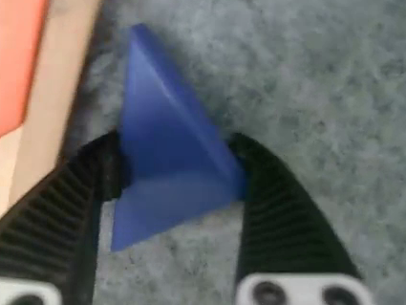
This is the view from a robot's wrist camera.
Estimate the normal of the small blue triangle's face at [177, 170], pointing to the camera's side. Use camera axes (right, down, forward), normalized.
x=-0.14, y=0.54, z=-0.83
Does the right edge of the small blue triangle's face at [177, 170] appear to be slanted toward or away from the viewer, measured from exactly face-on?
Toward.
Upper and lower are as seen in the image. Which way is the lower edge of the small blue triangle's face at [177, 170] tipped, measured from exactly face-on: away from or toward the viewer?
Away.
